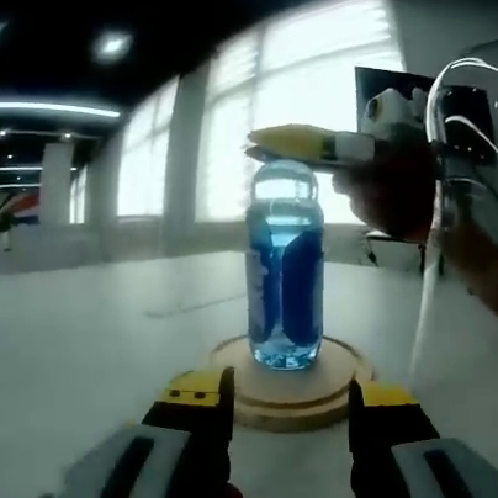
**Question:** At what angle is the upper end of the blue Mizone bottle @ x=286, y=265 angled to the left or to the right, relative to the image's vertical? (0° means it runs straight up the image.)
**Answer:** to the right by 1 degree

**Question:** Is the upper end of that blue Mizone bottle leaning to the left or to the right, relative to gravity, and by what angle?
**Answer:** 0 degrees

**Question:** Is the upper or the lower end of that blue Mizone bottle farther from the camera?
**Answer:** the lower end

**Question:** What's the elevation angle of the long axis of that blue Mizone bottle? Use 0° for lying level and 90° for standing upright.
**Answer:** 89 degrees

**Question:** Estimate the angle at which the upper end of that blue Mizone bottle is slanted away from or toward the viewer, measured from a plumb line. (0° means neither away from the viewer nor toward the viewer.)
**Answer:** away from the viewer by 1 degree

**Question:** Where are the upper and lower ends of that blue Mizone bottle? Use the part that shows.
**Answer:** x=288, y=160 and x=285, y=369

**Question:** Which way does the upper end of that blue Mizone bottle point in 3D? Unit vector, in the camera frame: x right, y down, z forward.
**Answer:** (0.00, -1.00, -0.08)

